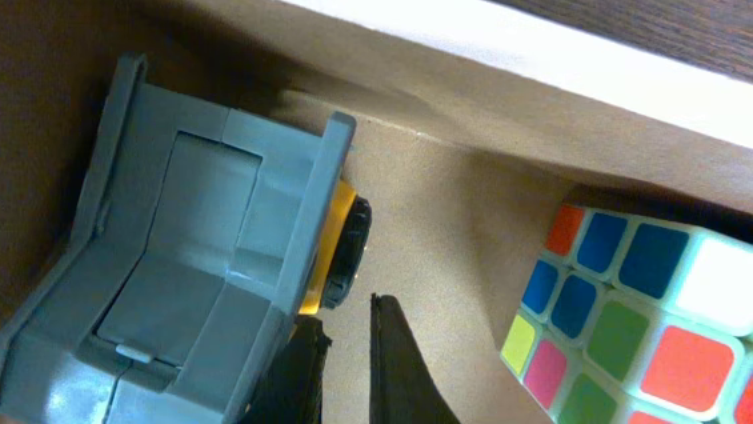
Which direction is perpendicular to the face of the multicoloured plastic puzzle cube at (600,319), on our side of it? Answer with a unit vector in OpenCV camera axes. x=-0.94, y=-0.34, z=-0.10
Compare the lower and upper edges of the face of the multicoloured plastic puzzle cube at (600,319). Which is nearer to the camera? the lower edge
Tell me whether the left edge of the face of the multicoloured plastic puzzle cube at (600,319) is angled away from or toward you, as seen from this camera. away from me
